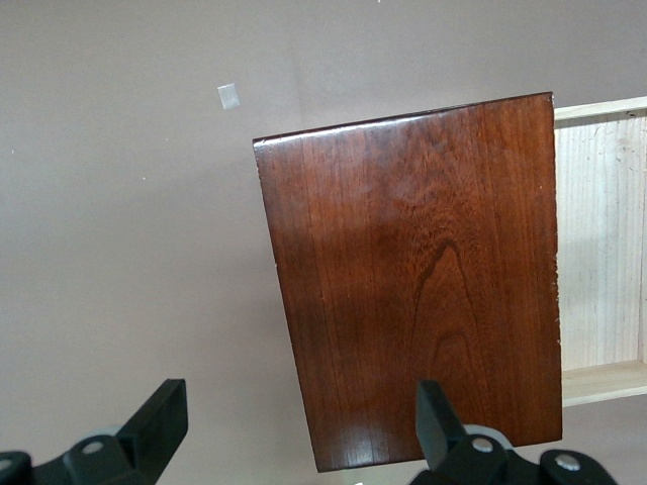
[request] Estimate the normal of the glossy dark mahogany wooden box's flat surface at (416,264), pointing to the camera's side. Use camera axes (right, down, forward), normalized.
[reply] x=-0.01, y=0.21, z=-0.98
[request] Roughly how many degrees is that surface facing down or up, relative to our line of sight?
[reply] Down by 16 degrees.
